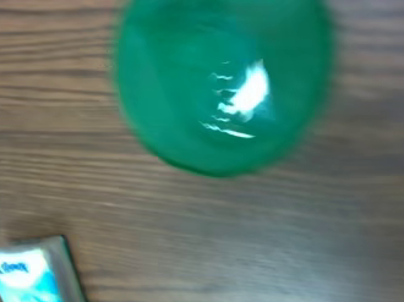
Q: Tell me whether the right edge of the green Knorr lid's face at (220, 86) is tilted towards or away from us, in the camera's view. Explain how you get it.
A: Normal (right, down, forward): [-0.25, 0.21, -0.95]
Result: towards
